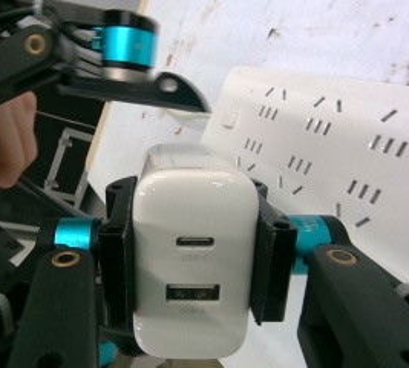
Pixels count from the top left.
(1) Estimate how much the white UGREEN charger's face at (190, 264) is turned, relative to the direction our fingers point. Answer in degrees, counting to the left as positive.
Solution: 0
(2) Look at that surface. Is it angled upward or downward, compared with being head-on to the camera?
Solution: Downward.
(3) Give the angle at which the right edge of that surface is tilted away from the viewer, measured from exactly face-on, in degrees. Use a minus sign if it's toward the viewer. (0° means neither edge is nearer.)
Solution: 7
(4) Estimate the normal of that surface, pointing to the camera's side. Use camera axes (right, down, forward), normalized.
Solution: (0.16, 0.22, -0.96)
